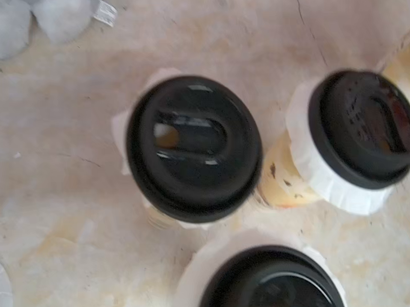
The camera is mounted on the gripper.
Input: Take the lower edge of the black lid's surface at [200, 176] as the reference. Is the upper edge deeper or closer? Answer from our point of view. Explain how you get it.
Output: Normal (right, down, forward): x=0.28, y=-0.33, z=-0.90
Result: Deeper
